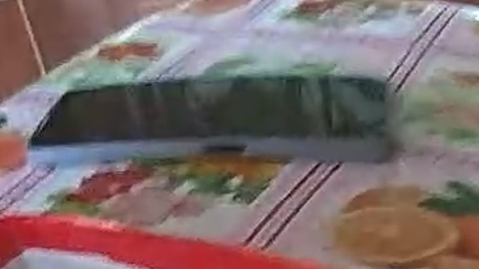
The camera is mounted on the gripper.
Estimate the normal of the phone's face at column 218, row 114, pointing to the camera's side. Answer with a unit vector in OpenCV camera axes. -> [-0.11, -0.89, -0.44]
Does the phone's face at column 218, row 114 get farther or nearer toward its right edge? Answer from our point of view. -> Nearer.
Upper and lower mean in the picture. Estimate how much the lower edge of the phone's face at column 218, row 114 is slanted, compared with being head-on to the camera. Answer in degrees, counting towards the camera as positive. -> 65
